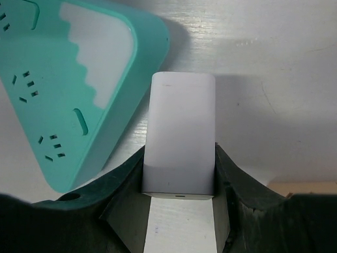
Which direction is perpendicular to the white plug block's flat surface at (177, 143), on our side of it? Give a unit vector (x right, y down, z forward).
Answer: (-0.15, -0.26, -0.95)
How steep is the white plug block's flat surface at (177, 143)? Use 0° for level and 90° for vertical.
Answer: 32 deg.
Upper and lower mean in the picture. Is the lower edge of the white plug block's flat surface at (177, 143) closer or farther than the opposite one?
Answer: Closer.
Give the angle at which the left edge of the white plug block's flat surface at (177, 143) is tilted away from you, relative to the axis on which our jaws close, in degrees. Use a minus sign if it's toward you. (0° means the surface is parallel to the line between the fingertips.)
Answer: 3
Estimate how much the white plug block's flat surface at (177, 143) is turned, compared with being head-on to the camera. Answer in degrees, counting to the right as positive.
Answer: -7
